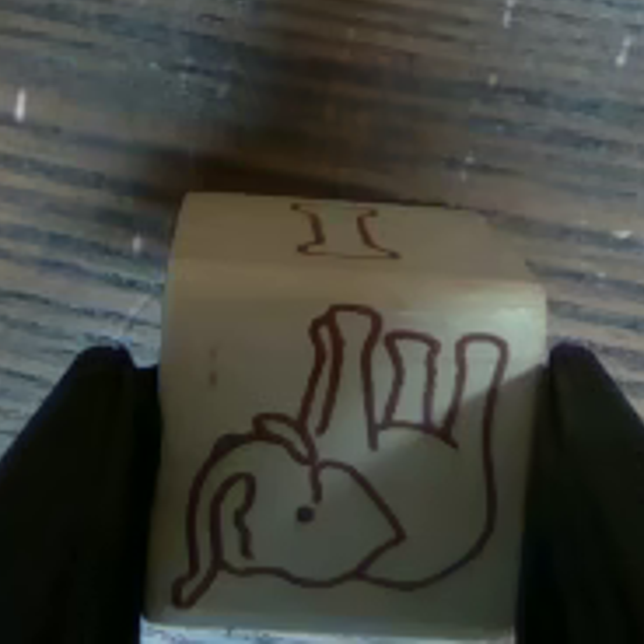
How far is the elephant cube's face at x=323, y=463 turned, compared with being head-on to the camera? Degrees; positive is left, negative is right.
2

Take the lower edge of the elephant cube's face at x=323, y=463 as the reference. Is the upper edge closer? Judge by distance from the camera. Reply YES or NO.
YES

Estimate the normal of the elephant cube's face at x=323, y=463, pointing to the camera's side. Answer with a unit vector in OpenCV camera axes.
[-0.03, 0.21, -0.98]

